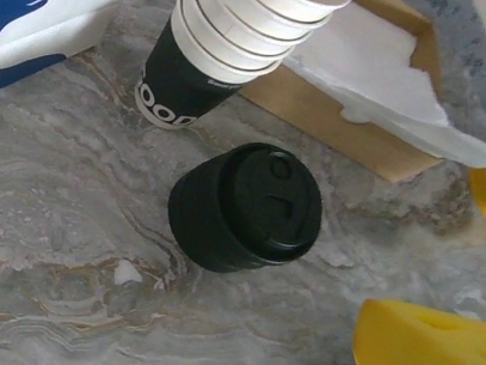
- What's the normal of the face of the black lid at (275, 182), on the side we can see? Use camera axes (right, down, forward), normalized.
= [0.52, -0.31, -0.80]
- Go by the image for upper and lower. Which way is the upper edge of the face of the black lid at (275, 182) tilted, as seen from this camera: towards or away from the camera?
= away
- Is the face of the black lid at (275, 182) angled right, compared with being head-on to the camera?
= yes
